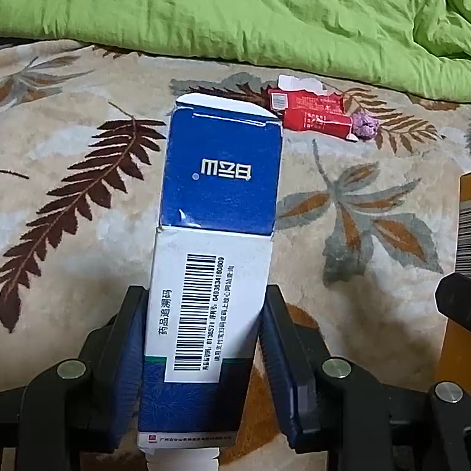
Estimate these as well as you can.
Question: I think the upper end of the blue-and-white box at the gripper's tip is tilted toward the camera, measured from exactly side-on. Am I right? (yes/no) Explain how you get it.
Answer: Ends: upper (228,97); lower (189,459)
Axis, lower to upper (right, down, forward): [0.11, -0.99, -0.11]
Result: yes

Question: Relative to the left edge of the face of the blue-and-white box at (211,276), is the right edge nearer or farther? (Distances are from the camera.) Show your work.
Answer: Normal (right, down, forward): [0.28, 0.14, -0.95]
Result: farther

